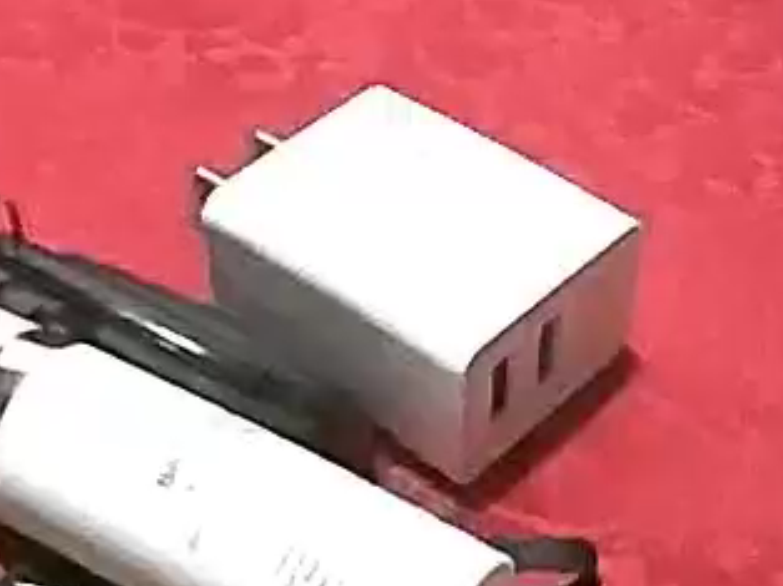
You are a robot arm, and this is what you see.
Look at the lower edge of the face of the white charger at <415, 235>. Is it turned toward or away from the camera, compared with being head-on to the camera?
Toward.

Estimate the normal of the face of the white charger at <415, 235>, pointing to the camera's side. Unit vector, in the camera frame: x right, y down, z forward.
x=0.01, y=-0.70, z=-0.71

